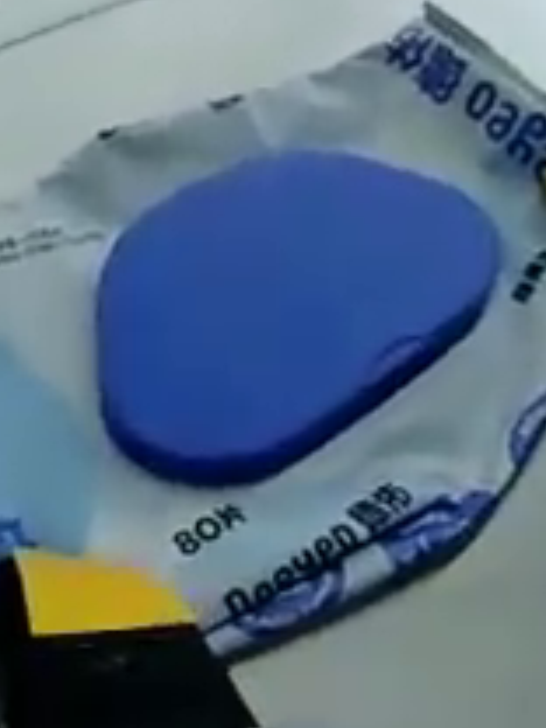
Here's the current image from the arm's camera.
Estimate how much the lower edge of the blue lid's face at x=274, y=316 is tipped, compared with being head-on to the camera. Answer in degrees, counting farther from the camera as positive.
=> -39
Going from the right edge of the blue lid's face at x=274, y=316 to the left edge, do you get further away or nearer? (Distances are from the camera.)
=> Nearer
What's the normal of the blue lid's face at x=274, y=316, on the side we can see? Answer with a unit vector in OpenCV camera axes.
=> [0.13, -0.57, -0.81]
